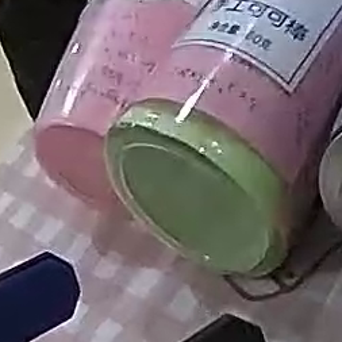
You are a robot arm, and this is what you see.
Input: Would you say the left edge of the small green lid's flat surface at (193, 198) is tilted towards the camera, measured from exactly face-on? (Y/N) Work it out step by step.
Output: Normal (right, down, forward): (-0.56, 0.67, -0.49)
Result: N
